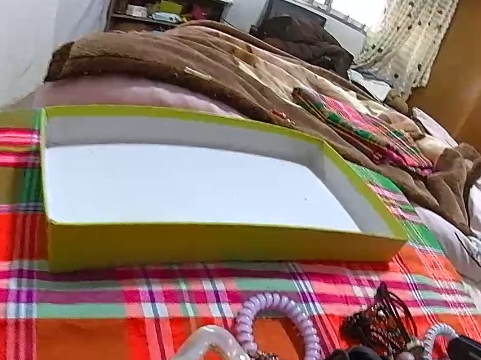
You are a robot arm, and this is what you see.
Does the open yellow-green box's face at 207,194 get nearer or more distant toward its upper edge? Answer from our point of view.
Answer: More distant
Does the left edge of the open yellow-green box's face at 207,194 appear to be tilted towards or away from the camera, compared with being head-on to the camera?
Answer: Towards
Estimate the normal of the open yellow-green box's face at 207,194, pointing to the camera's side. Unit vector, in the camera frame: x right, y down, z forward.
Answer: [0.35, -0.81, -0.47]
